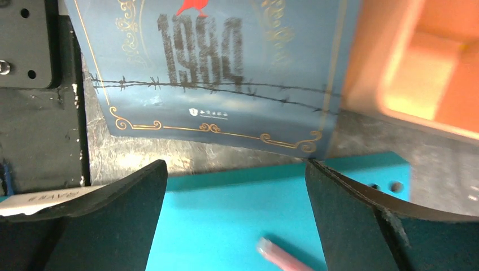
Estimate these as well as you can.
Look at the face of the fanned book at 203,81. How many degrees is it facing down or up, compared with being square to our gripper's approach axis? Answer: up by 14 degrees
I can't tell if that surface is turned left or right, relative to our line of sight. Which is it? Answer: left
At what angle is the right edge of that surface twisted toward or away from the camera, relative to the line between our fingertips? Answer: toward by 11 degrees
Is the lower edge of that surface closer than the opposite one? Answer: no
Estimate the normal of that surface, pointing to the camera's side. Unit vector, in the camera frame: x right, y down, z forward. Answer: [-0.18, 0.58, -0.79]
